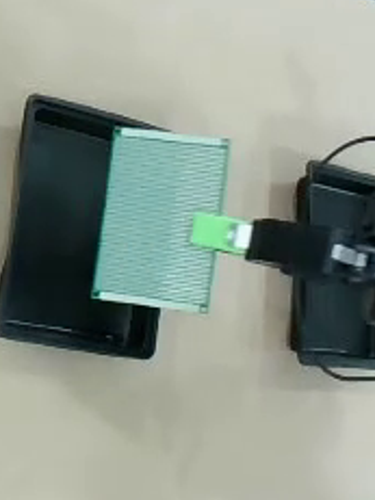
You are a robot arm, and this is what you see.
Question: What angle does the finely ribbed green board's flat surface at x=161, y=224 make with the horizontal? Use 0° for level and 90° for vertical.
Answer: 54°.

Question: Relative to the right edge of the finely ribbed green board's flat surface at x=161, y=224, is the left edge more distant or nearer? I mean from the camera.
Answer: More distant.

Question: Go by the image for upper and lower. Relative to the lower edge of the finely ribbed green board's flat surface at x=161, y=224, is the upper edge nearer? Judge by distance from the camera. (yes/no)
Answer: No.

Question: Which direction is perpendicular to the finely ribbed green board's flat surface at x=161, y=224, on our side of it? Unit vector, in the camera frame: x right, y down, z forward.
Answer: (-0.36, -0.10, -0.93)

